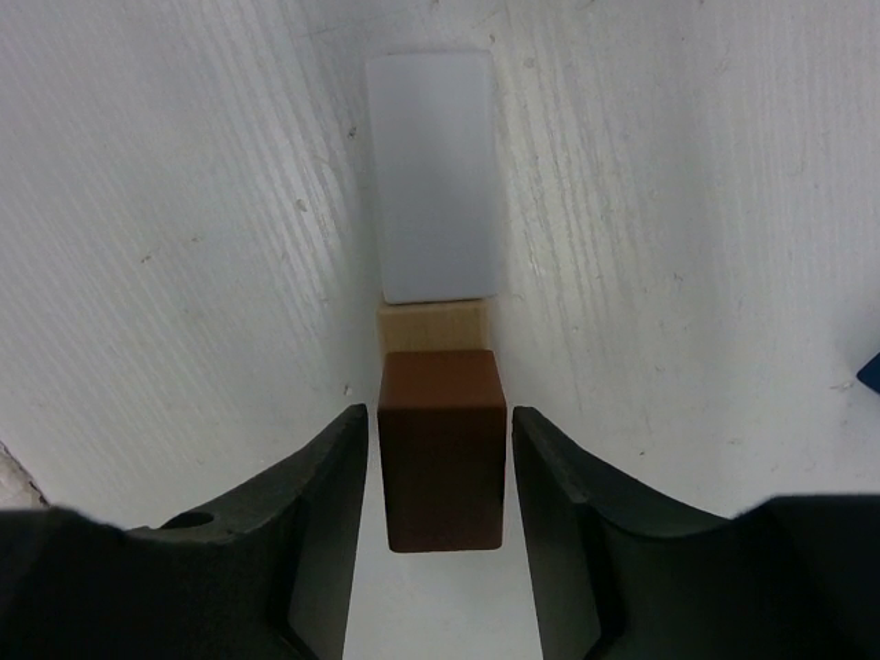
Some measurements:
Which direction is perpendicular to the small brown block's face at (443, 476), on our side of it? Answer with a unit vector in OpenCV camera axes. x=0.01, y=0.35, z=-0.94
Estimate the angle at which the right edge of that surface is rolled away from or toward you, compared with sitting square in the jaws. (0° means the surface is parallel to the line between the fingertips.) away from me by 2°
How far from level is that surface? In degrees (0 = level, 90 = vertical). 3°
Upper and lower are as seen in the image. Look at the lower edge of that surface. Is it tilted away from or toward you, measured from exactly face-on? away from me
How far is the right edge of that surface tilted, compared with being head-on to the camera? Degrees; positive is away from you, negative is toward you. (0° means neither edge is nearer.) 1
